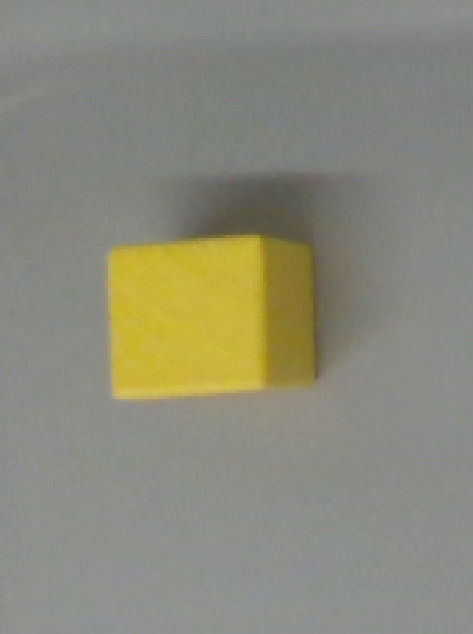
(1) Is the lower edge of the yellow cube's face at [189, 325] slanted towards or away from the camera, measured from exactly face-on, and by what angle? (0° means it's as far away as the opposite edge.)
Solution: towards by 6°
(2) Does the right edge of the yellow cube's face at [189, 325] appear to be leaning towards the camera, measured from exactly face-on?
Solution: yes
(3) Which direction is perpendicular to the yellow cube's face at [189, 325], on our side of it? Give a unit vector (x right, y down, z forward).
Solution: x=-0.33, y=-0.09, z=-0.94
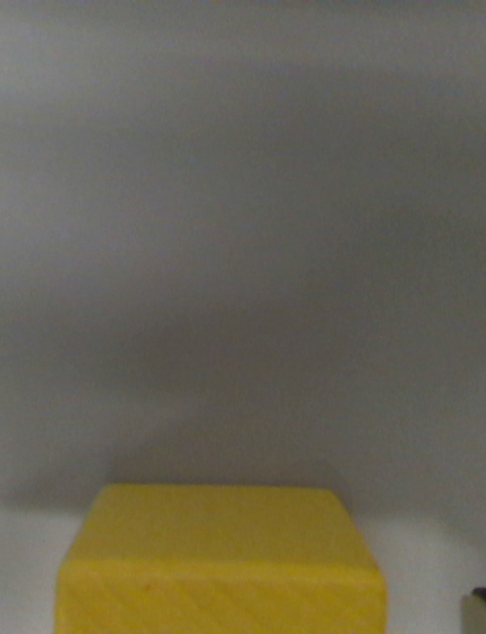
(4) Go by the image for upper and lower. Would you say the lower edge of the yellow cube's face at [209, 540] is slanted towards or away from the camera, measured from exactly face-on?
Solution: towards
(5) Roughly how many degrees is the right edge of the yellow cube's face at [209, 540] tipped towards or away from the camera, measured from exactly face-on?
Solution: away by 3°
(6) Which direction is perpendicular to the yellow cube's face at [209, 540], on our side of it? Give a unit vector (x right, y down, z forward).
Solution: x=0.02, y=-1.00, z=-0.07
